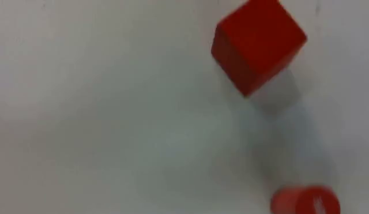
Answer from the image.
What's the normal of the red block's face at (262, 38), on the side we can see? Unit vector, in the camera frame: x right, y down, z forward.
x=0.01, y=-0.24, z=-0.97
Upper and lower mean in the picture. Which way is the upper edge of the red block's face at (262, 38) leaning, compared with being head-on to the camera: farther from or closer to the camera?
farther
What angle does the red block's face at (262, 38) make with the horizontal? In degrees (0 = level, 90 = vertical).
3 degrees
